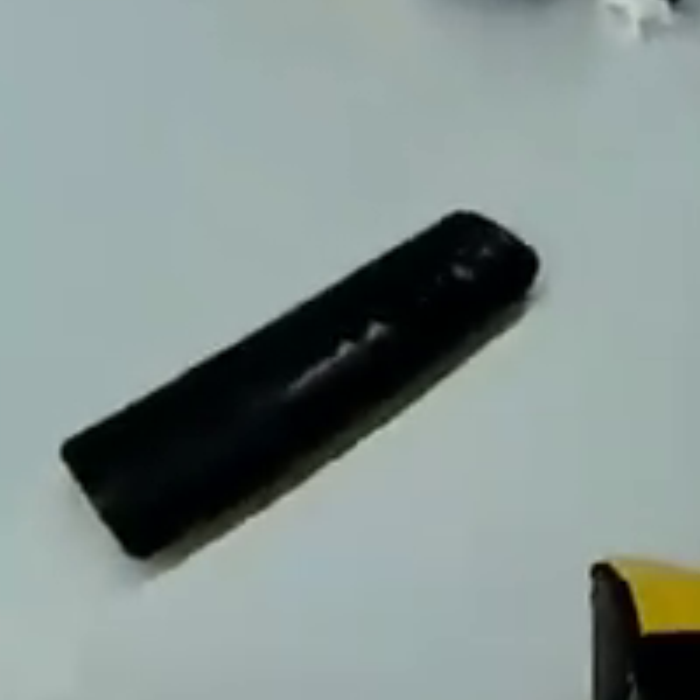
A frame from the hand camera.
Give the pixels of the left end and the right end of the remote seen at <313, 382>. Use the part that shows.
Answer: <94, 516> and <524, 234>
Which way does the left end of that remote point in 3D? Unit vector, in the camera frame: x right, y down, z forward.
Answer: x=-0.75, y=0.50, z=-0.43
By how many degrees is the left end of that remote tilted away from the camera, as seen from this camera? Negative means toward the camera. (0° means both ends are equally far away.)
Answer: -25
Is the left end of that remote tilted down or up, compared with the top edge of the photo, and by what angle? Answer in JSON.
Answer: {"direction": "down", "degrees": 33}
